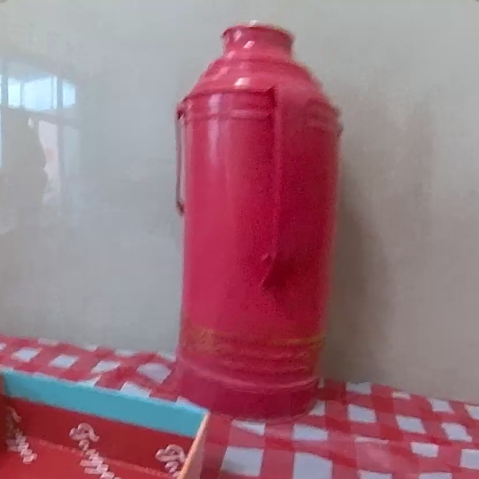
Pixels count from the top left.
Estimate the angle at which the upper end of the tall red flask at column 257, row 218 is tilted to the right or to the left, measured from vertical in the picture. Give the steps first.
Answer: Ends: upper column 249, row 24; lower column 243, row 417
Result: To the right by 1°.
